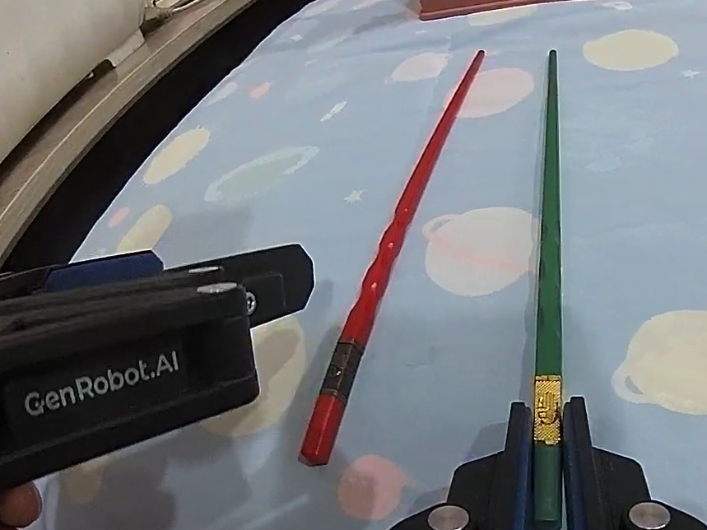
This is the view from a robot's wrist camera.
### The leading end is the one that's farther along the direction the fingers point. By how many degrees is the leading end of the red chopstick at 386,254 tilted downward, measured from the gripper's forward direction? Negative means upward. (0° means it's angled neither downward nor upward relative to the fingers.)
-37

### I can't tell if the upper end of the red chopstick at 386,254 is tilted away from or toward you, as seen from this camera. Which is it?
Away from me

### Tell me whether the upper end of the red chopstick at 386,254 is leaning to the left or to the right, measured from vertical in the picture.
To the right

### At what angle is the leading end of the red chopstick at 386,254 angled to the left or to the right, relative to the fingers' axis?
8° to the right

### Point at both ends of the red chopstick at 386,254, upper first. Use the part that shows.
483,50 and 311,465

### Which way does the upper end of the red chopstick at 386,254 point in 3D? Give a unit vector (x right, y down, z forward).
[0.34, -0.75, 0.57]

